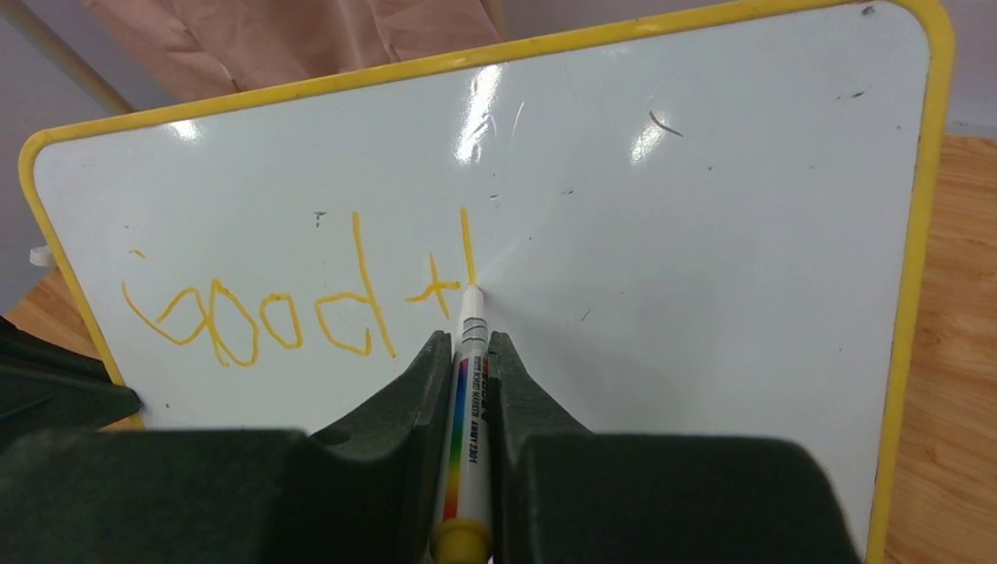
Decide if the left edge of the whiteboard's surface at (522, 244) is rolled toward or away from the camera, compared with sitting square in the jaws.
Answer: away
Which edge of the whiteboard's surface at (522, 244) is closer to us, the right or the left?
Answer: right
